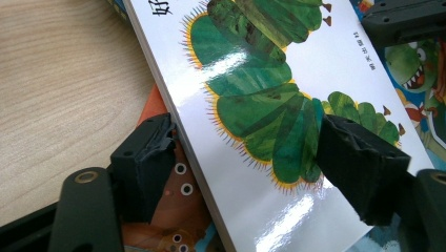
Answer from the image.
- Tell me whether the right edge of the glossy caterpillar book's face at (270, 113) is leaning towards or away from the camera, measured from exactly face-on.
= away from the camera
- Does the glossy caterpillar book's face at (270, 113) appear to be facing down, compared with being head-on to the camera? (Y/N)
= N
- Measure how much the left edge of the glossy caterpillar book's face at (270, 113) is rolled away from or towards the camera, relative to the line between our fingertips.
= 19 degrees towards the camera
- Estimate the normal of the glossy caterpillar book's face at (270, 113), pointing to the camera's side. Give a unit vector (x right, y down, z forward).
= [0.33, -0.21, -0.92]
